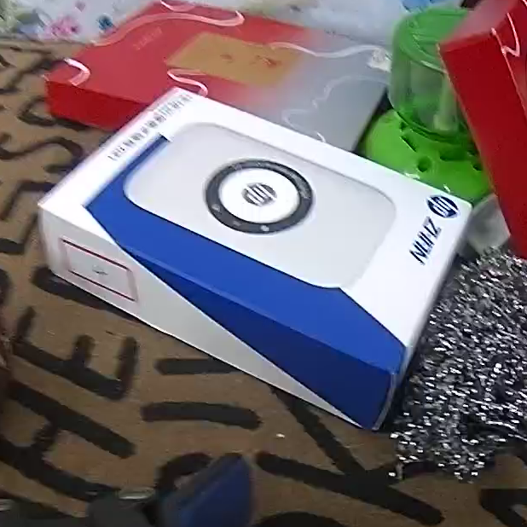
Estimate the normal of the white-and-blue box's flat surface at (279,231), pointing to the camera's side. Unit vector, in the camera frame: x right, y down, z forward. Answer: x=0.06, y=-0.64, z=-0.77
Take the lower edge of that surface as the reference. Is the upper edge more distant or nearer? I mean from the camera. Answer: More distant.
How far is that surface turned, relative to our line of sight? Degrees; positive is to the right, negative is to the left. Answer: 7
